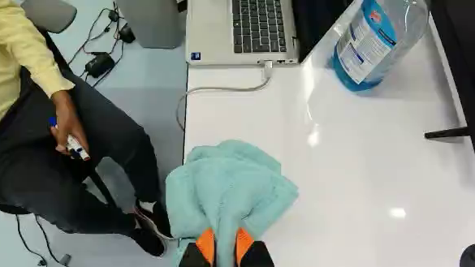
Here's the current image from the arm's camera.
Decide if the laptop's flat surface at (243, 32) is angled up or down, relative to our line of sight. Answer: up
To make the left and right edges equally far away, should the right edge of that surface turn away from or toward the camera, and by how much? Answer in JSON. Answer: {"turn": "toward", "degrees": 5}
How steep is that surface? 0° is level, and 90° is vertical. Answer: 1 degree
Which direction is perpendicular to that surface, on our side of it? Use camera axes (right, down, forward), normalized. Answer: [0.05, -0.51, -0.86]
